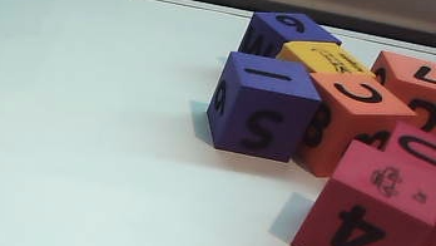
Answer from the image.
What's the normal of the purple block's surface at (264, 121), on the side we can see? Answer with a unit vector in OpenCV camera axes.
(0.11, 0.52, -0.85)

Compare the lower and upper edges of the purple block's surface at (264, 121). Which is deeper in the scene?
lower

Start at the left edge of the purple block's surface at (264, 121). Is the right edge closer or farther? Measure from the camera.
farther

